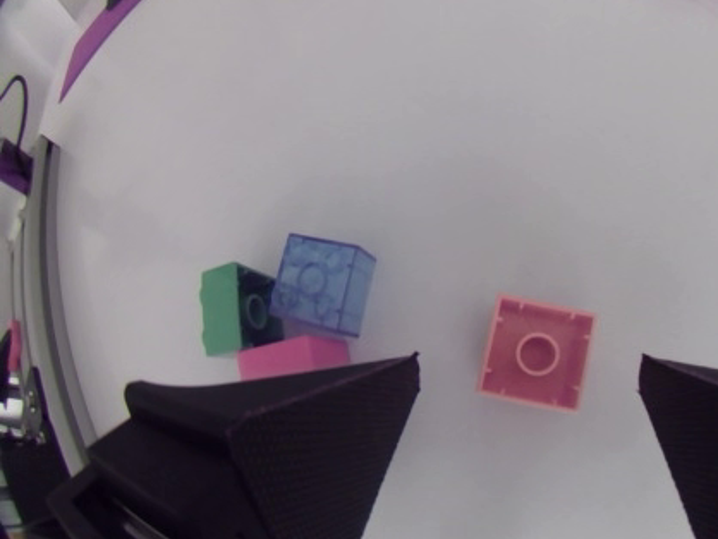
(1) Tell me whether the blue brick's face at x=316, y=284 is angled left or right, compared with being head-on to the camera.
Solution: Left.
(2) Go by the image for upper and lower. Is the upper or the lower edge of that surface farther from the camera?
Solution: The upper edge.
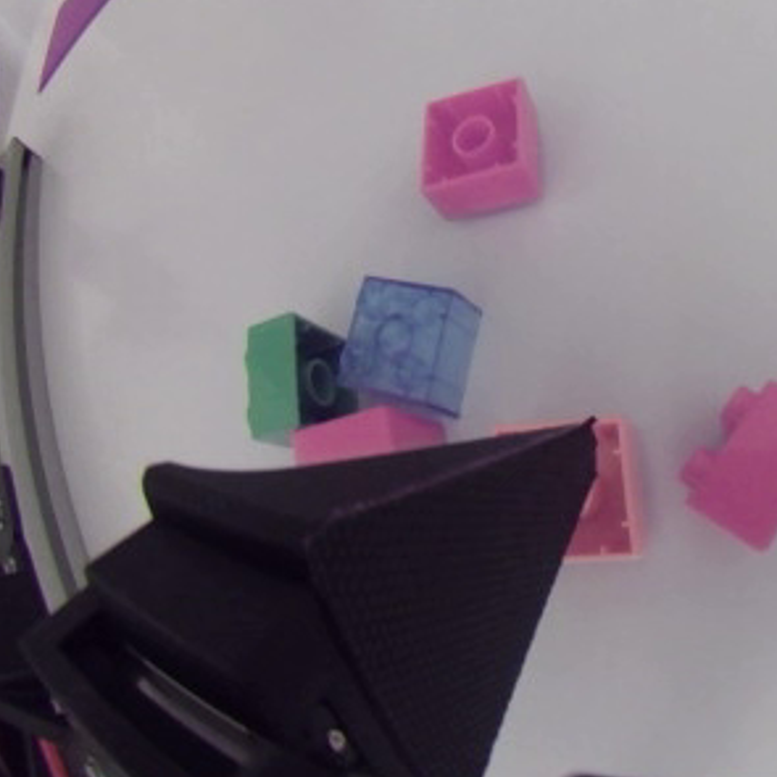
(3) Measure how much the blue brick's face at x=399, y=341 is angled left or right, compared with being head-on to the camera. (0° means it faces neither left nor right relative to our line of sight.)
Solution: Left by 30 degrees.
